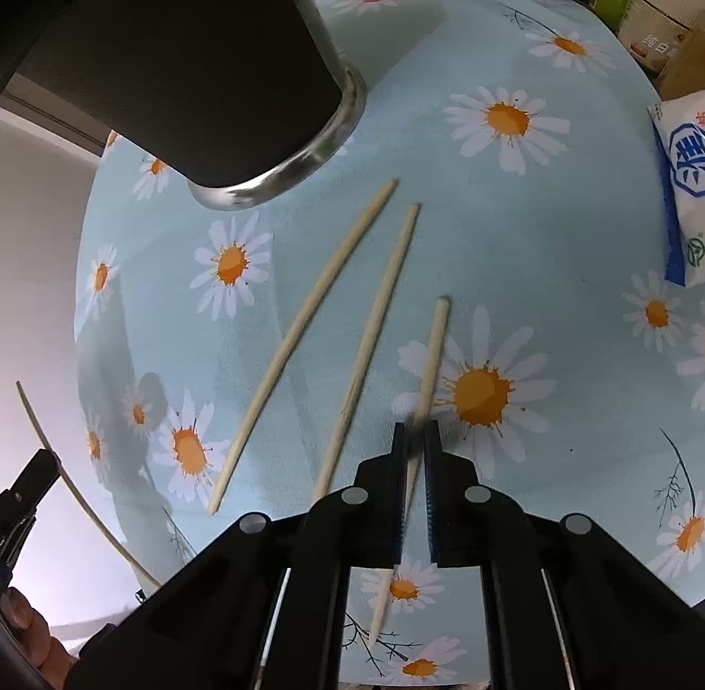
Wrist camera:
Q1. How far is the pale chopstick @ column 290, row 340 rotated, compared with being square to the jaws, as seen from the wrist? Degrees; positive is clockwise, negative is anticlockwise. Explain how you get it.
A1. Ends: upper column 395, row 179; lower column 210, row 514
Axis, lower to upper (right, down, forward): (0.52, -0.85, -0.13)
Fingers: (0.18, -0.23, 0.96)
Result: 33

